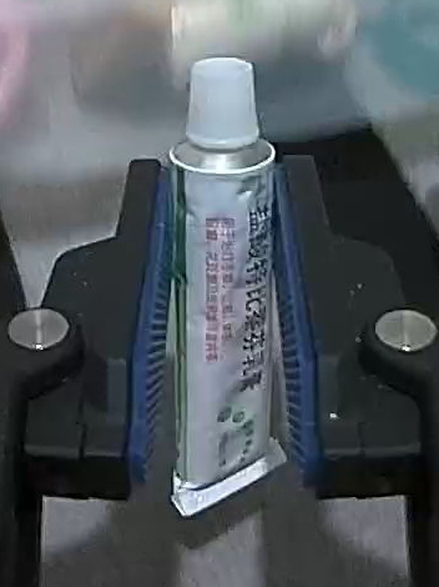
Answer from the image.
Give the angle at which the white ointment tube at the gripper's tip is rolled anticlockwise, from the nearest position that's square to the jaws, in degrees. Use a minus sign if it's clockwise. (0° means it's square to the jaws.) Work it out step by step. Ends: upper (215, 56); lower (234, 516)
Axis, lower to upper (right, down, forward): [-0.04, -0.91, -0.42]
Fingers: [0.00, -0.62, 0.79]
Result: 3
